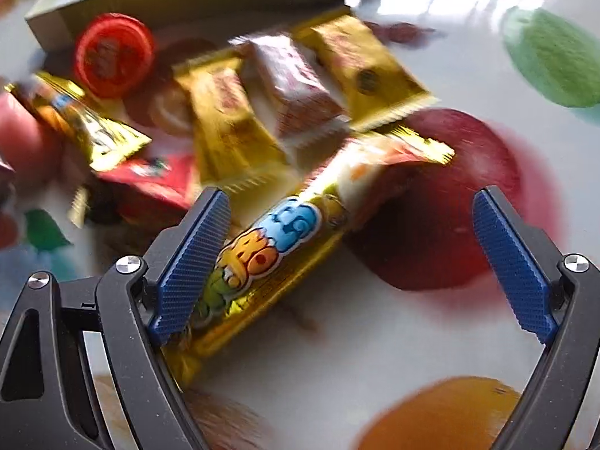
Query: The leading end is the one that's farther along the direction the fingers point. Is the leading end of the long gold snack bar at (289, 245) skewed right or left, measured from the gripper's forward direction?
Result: right
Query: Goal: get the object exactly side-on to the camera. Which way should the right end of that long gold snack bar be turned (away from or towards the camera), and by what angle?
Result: turn it 3° towards the camera
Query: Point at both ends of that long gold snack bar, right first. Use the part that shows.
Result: (413, 113) and (159, 365)
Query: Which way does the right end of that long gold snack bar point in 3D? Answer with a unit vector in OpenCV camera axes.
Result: (0.69, -0.71, 0.11)
